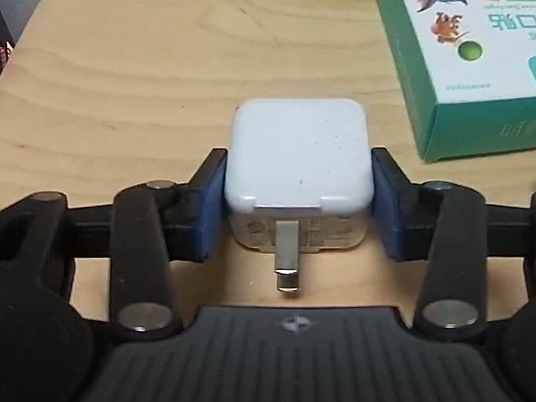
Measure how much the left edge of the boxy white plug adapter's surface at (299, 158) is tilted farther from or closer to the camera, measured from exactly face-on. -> 0 degrees
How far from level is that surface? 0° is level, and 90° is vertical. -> 0 degrees
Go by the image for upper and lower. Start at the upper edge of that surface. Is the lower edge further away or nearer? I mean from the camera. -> nearer
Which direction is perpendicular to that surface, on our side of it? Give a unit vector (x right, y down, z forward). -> (-0.05, -0.51, -0.86)
